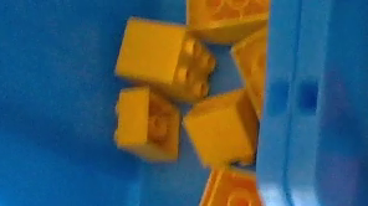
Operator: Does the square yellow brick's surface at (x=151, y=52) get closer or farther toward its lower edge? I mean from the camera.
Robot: Closer
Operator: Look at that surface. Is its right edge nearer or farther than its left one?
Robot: Nearer
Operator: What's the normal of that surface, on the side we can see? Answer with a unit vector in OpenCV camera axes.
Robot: x=-0.48, y=-0.39, z=-0.79
